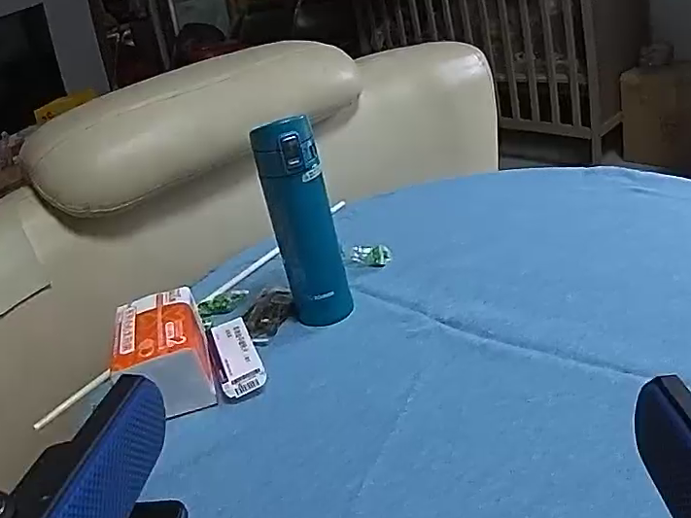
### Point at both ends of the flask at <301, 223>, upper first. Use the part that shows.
<278, 119> and <327, 326>

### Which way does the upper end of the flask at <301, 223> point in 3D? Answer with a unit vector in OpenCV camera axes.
x=-0.18, y=-0.86, z=-0.48

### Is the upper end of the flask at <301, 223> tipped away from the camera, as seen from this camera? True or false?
false

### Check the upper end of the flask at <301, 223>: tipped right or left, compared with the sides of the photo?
left

